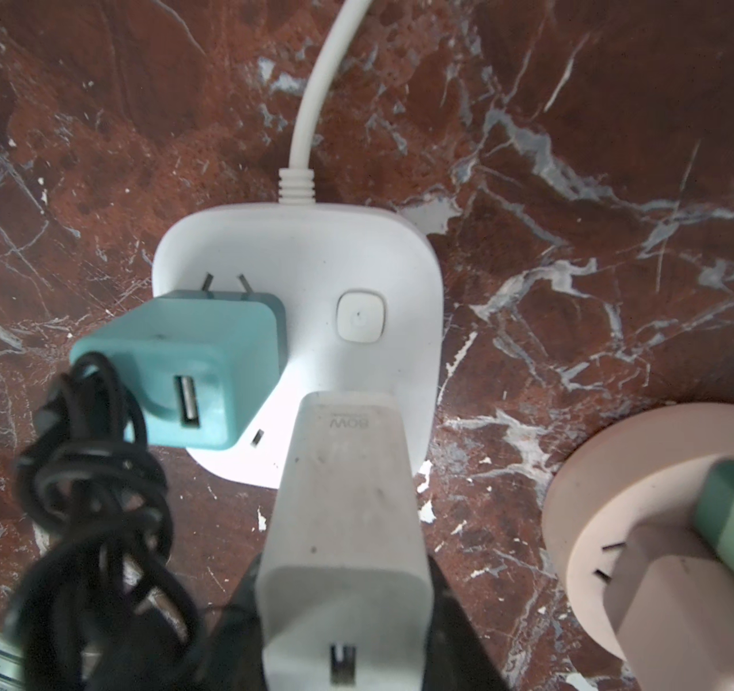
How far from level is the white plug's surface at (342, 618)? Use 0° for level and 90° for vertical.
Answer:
7 deg
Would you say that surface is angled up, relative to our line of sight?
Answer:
no
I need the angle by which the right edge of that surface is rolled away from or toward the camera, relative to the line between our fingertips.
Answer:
2 deg toward
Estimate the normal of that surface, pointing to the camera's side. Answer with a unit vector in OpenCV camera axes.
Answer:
x=0.04, y=0.35, z=-0.94
